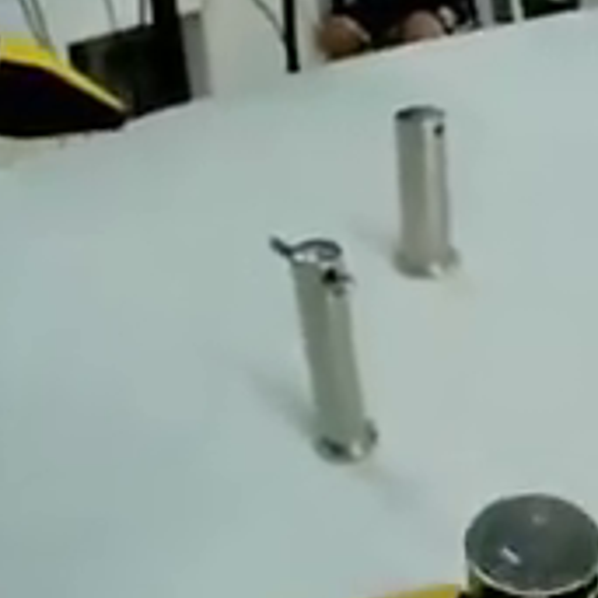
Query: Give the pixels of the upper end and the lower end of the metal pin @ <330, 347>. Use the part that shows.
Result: <316, 233> and <347, 461>
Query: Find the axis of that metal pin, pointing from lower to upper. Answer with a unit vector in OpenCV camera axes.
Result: [-0.12, -0.84, -0.53]
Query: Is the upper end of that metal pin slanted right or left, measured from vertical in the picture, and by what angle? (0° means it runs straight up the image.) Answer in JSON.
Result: {"direction": "left", "degrees": 8}
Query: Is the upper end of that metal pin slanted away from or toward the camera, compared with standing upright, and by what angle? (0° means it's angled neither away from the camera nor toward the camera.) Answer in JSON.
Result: {"direction": "toward", "degrees": 2}
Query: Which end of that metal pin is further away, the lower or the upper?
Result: the lower end
